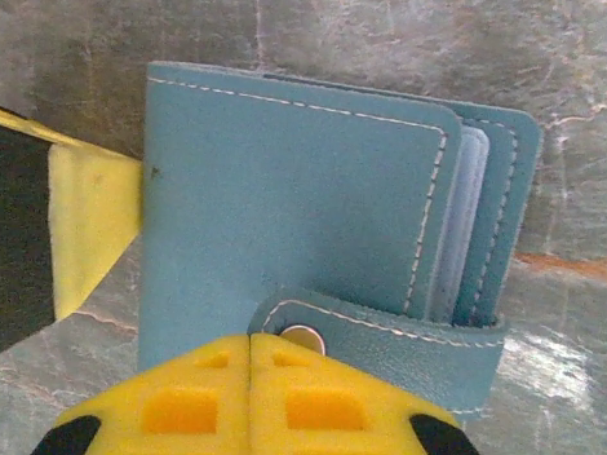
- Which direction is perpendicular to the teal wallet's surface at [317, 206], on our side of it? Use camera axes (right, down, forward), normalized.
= [-0.34, 0.26, -0.90]
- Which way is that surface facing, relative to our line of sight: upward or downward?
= Downward
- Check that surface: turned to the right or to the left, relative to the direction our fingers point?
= To the left
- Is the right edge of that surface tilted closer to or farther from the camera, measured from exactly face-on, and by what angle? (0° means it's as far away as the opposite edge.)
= Closer to the camera by 19 degrees
